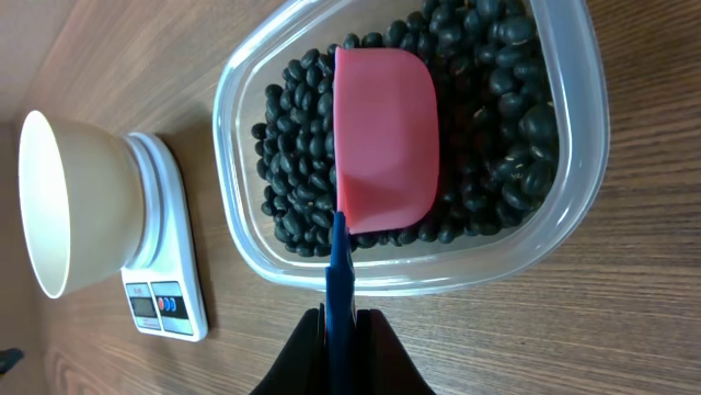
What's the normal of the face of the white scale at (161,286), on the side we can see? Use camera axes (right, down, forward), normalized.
(-0.59, 0.14, -0.79)

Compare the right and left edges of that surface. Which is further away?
left

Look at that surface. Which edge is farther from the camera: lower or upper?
lower

